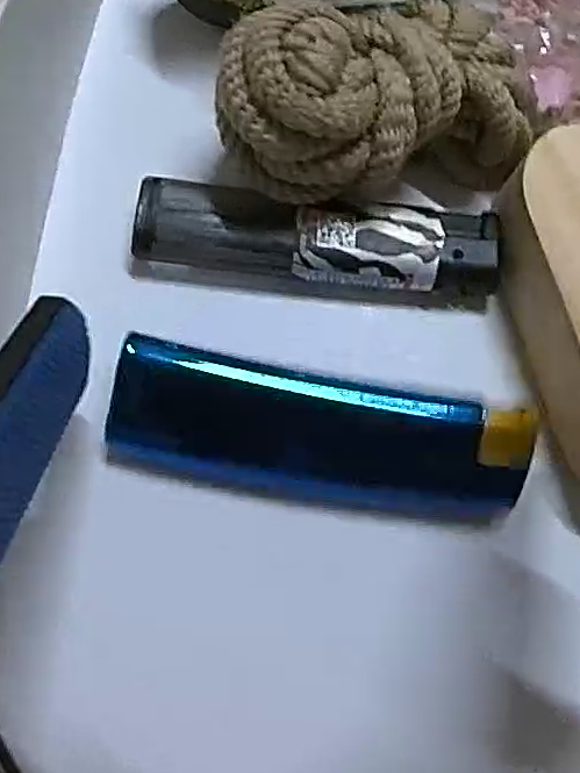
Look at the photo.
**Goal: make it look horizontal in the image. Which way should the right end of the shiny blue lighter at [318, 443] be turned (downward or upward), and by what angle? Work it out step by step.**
Ends: right [529, 477]; left [110, 389]
Result: Turn it 12° up

